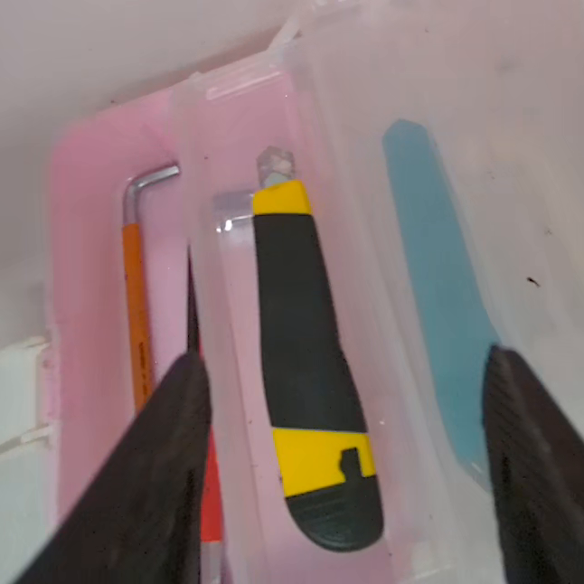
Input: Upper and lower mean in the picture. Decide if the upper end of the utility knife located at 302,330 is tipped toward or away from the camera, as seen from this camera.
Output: Away from the camera.
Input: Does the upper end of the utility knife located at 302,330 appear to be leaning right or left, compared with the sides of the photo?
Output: Left.
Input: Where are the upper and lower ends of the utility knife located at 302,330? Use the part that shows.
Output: 270,149 and 341,557
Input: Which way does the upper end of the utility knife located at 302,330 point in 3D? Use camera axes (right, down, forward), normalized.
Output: x=-0.20, y=-0.94, z=0.28
